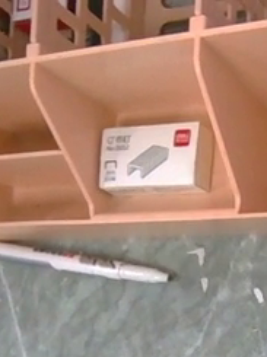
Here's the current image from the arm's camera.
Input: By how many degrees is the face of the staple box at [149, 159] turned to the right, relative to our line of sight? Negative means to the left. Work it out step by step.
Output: Normal (right, down, forward): [-0.54, -0.23, -0.81]
Result: -33
